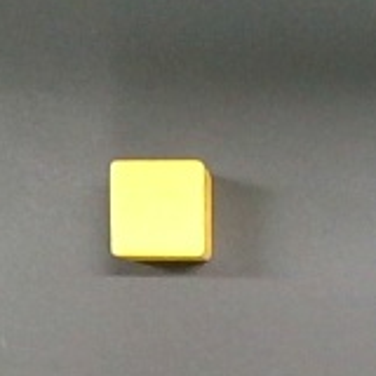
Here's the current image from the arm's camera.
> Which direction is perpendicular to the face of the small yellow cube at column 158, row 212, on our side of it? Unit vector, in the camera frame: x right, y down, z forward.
(-0.08, -0.15, -0.99)
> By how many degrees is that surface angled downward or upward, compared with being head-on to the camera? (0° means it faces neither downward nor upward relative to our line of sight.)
upward by 7°
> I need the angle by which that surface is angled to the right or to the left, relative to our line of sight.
to the left by 6°
